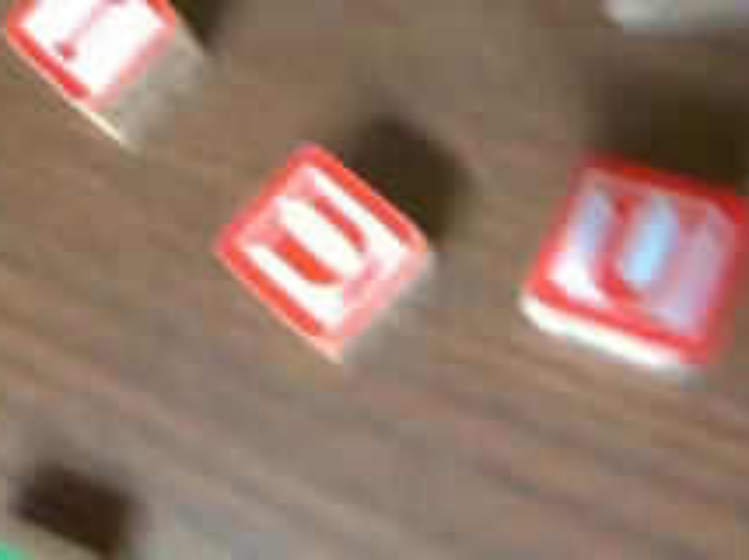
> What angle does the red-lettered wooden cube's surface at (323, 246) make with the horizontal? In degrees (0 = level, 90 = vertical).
0 degrees
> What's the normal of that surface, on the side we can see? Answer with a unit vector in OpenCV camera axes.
[-0.09, -0.13, -0.99]
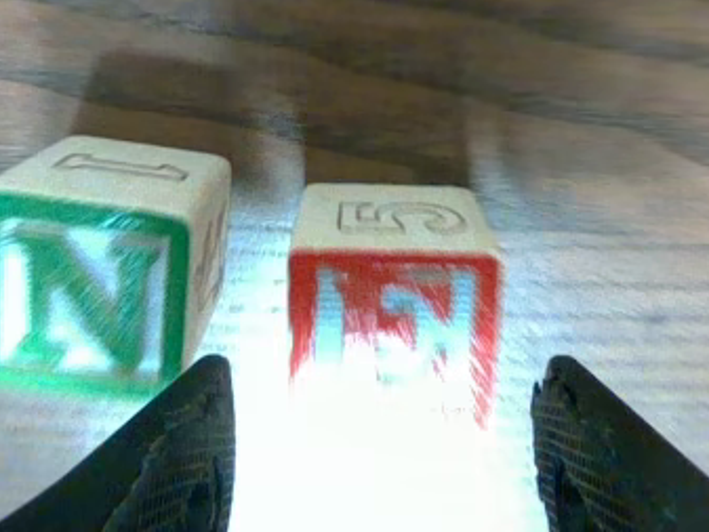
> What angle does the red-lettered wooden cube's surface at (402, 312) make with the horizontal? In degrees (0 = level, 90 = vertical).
0 degrees
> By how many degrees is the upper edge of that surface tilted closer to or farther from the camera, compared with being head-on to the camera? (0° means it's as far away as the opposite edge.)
Closer by 28 degrees
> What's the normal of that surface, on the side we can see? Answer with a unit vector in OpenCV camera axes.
[0.00, 0.41, -0.91]
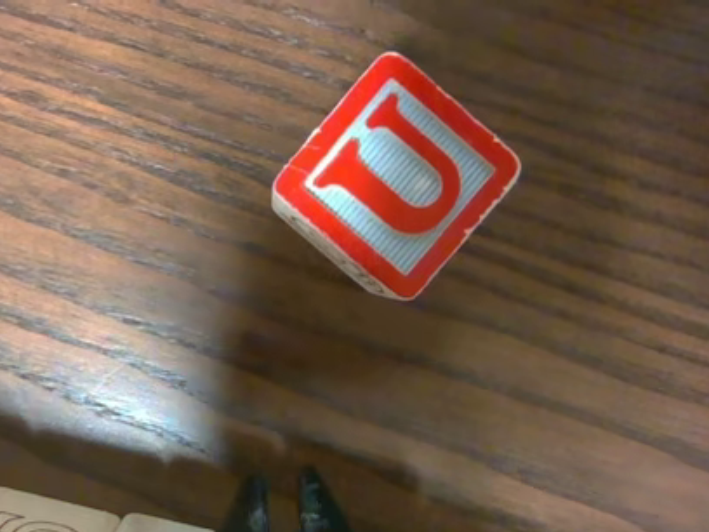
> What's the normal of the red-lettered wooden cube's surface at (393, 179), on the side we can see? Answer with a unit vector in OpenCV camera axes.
[0.16, -0.01, -0.99]
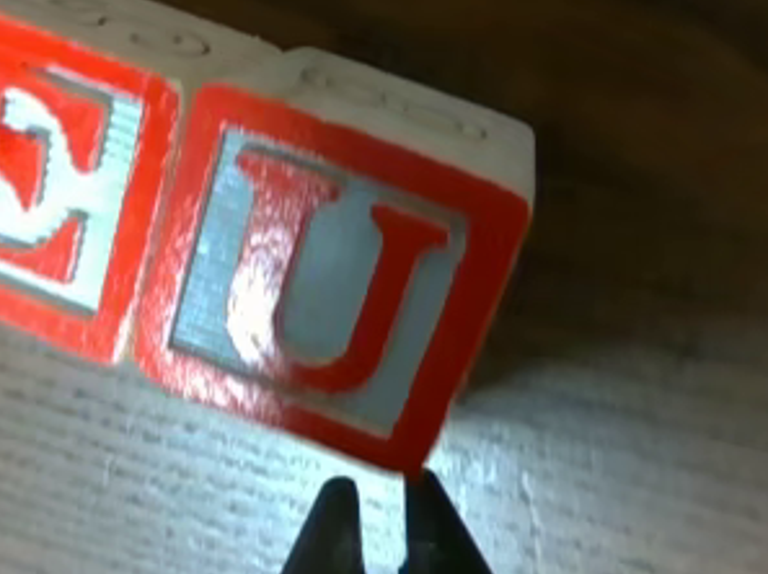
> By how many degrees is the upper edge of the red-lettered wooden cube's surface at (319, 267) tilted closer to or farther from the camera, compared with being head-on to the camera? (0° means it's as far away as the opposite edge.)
Closer by 19 degrees
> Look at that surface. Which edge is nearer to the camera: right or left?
Right
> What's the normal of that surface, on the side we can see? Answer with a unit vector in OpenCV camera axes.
[-0.16, 0.33, -0.93]
